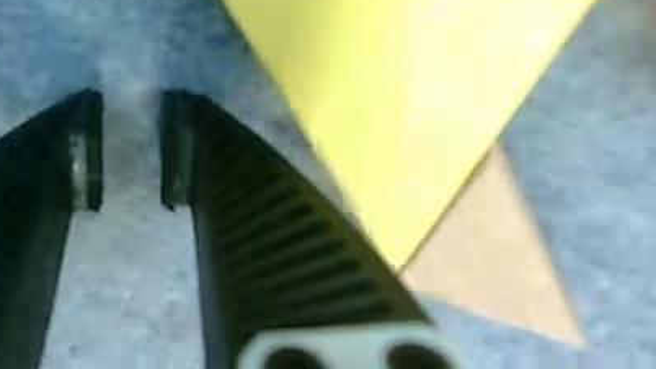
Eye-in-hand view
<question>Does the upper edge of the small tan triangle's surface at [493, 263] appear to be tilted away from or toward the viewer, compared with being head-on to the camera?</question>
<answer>toward</answer>
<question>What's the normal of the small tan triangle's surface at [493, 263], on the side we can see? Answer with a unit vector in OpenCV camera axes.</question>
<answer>(0.03, 0.74, -0.68)</answer>
